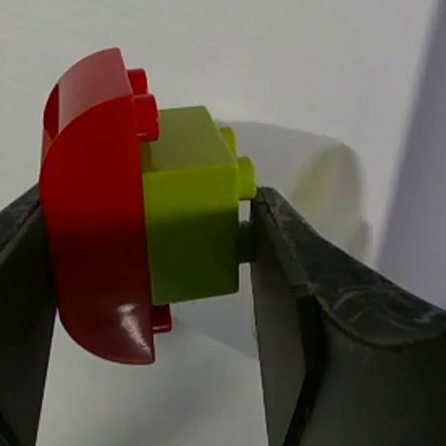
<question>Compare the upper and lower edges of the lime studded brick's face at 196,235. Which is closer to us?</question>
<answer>upper</answer>
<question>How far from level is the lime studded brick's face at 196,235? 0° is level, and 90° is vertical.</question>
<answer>42°</answer>
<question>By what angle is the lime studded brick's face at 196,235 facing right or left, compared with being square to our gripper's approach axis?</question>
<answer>right by 12°</answer>
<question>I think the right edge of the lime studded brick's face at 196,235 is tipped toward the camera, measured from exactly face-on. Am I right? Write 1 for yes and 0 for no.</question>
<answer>0</answer>
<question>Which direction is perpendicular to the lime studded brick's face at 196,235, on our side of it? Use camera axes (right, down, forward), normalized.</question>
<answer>x=0.23, y=0.48, z=-0.85</answer>
